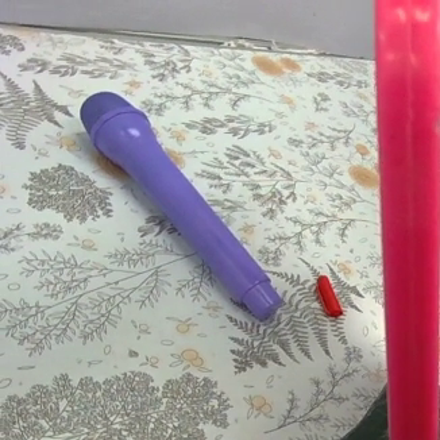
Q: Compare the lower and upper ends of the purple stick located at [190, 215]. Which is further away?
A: upper
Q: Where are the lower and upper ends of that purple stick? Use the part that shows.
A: [274, 313] and [89, 96]
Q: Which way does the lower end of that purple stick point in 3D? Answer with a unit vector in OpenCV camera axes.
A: [0.57, 0.70, -0.43]
